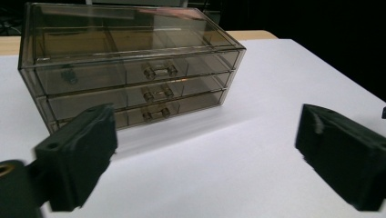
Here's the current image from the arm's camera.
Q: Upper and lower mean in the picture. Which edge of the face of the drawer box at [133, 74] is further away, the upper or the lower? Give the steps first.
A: Normal (right, down, forward): x=0.45, y=0.67, z=-0.58
Result: lower
